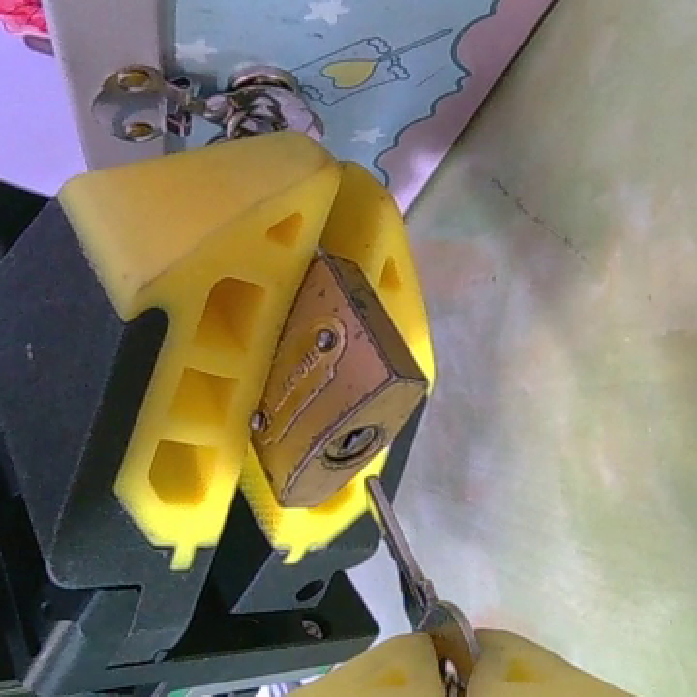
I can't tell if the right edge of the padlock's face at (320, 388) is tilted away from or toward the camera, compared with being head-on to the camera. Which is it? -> Toward.
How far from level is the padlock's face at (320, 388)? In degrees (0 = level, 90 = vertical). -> 37°.
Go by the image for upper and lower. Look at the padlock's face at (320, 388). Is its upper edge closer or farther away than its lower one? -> Farther away.
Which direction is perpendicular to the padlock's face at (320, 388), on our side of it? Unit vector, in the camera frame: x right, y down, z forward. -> (-0.66, -0.15, -0.74)
